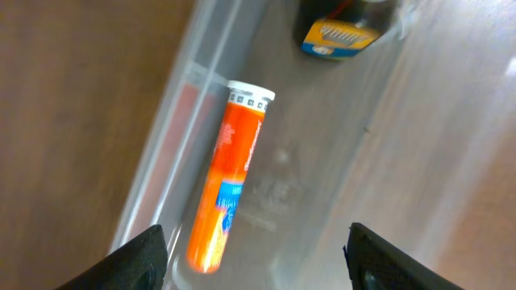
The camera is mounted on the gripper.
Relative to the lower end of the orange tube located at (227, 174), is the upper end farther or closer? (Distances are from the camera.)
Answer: closer
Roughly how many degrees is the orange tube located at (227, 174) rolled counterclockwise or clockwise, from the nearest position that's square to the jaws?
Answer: 18° clockwise
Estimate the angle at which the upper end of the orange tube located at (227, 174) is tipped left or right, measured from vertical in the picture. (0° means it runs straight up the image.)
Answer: 17° right
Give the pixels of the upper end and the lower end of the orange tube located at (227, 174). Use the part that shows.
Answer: (254, 85) and (197, 271)
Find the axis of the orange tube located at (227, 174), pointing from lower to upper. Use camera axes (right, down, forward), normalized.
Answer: (0.30, -0.94, -0.14)
